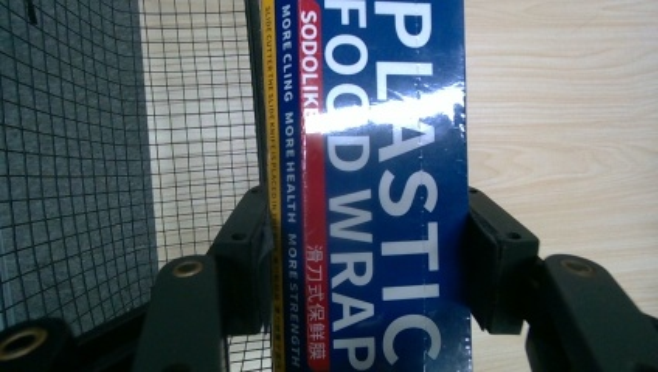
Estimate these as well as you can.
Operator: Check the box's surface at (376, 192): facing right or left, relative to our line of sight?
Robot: right
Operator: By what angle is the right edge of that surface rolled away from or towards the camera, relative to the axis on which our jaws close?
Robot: 7 degrees away from the camera
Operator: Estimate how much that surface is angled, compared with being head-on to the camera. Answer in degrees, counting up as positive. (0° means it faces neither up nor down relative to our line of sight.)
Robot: -2
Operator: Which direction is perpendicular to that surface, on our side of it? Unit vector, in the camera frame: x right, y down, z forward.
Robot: x=0.13, y=0.02, z=-0.99
